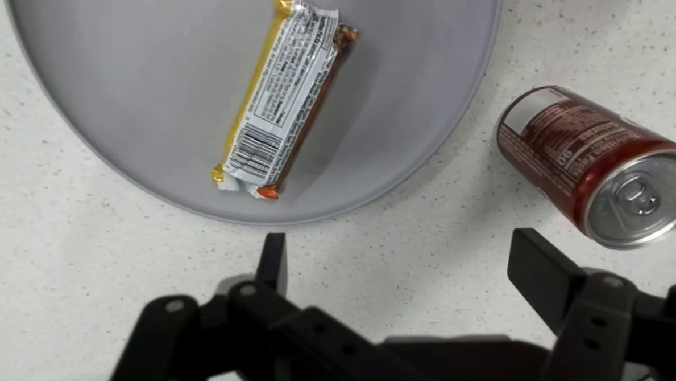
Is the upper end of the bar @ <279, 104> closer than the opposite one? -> yes
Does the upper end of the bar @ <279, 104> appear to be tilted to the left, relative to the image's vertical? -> no
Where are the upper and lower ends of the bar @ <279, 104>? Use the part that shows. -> <321, 1> and <241, 198>
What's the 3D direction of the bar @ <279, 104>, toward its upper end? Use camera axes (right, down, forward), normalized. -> x=0.43, y=-0.80, z=-0.42
